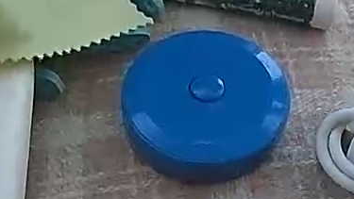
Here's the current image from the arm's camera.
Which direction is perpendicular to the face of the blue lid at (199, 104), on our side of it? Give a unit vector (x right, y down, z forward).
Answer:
(0.04, -0.58, -0.82)
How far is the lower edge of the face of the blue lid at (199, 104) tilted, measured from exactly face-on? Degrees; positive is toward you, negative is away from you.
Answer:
35
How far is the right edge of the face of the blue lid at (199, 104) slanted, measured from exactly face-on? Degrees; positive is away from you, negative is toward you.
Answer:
5
